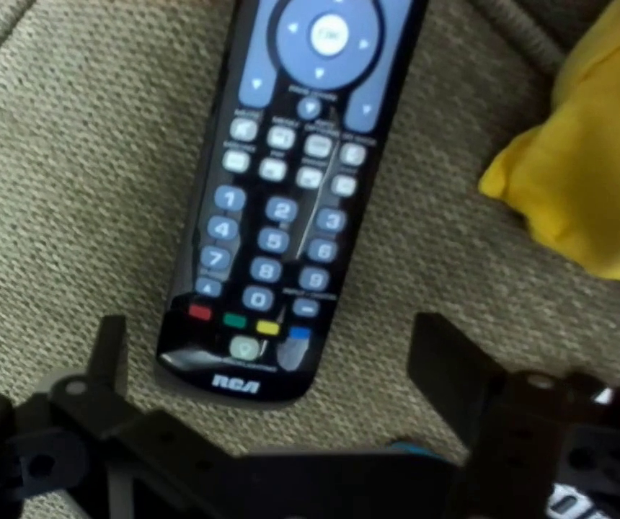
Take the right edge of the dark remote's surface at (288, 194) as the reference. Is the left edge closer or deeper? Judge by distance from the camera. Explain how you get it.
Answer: Normal (right, down, forward): [0.18, 0.21, -0.96]
Result: closer
